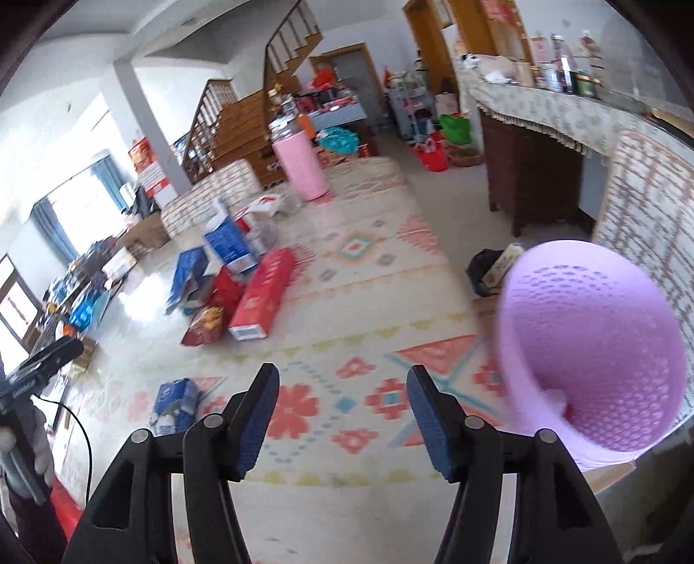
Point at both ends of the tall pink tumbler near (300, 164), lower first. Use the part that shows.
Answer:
(314, 199) and (286, 129)
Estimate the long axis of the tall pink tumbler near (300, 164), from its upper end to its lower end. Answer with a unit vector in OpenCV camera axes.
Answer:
x=0.29, y=0.74, z=0.60
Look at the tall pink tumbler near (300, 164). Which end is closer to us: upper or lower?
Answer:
Upper.
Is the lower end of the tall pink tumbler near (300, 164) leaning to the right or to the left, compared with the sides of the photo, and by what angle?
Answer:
22° right.
